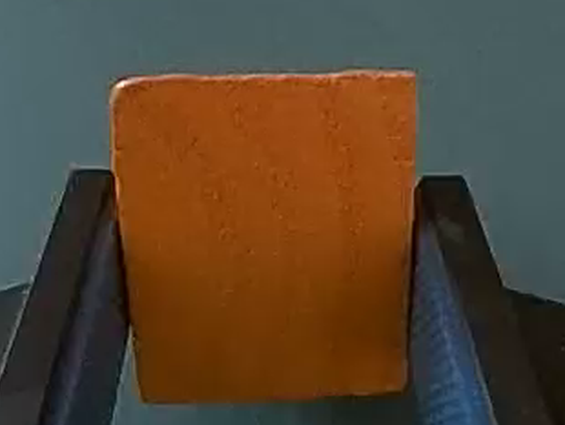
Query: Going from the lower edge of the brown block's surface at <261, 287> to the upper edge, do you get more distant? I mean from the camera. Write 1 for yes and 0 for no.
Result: 0
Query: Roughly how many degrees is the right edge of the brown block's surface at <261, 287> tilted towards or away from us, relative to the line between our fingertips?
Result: Away by 1 degree
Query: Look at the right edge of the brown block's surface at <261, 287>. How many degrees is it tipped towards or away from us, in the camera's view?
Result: Away by 2 degrees
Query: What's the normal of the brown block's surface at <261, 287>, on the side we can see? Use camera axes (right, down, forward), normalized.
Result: x=0.04, y=0.40, z=-0.91
